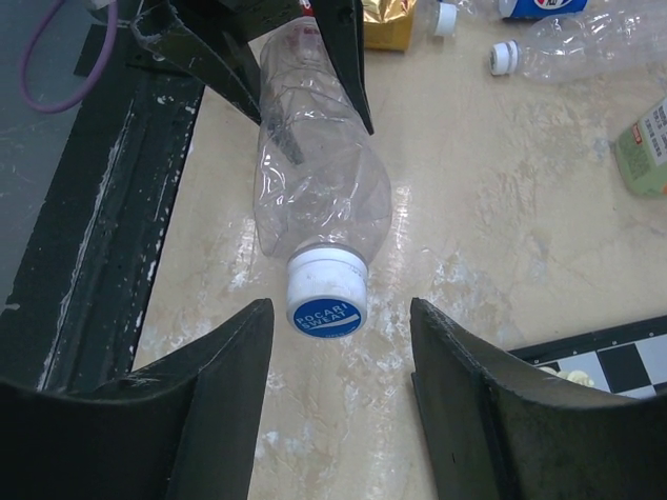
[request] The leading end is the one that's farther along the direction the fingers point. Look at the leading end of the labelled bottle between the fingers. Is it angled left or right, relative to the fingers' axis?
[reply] left
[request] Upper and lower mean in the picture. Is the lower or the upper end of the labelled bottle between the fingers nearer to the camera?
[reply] lower
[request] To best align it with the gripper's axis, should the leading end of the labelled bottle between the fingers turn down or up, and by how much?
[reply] turn it down by 9 degrees
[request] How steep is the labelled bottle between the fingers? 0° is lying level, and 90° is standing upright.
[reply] 15 degrees
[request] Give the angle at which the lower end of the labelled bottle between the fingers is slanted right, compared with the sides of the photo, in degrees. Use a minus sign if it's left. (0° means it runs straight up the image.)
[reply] 8
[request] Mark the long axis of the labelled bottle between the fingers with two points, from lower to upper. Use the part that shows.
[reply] (339, 336) and (294, 18)
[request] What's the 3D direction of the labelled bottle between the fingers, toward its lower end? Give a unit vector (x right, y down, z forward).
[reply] [0.13, 0.83, -0.54]
